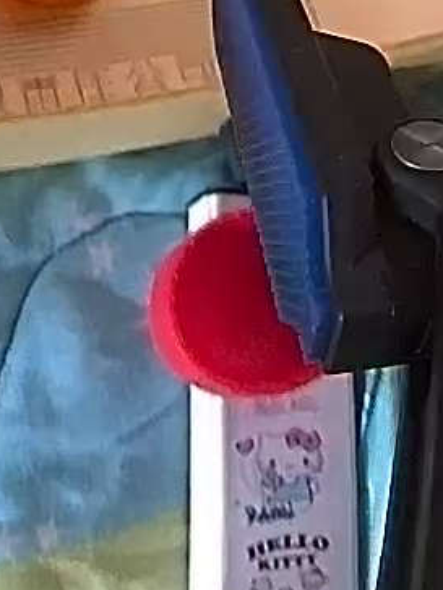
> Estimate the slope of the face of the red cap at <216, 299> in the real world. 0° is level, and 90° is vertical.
9 degrees.
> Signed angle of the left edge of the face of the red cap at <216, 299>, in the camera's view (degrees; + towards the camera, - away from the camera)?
29
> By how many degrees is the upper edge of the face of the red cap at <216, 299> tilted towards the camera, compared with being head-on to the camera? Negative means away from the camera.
-6
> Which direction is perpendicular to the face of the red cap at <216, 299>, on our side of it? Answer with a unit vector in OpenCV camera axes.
[0.49, -0.10, -0.86]
